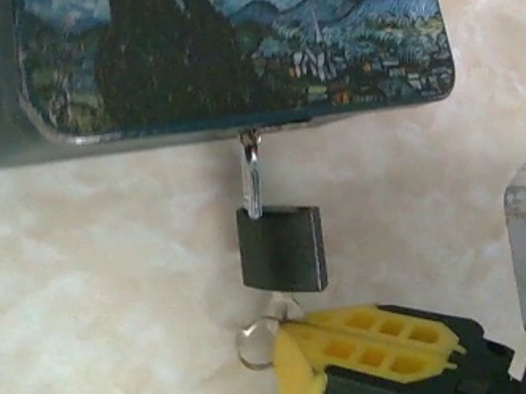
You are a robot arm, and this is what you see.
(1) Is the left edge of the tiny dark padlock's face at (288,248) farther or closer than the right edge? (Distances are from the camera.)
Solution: Farther
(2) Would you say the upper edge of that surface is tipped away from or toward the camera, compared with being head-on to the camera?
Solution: Toward
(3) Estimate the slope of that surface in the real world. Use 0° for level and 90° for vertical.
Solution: 59 deg
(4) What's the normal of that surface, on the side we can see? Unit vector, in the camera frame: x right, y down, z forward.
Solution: x=-0.33, y=0.24, z=-0.91
